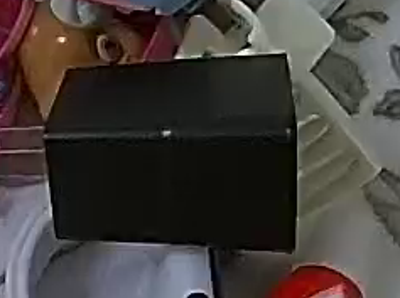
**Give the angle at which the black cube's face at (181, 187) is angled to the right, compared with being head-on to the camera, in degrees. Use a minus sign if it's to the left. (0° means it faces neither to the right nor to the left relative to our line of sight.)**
-4

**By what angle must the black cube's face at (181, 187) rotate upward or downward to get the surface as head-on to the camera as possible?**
Turn it upward by 24°

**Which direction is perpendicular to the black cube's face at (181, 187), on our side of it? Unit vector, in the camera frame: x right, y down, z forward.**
[-0.05, 0.38, -0.92]

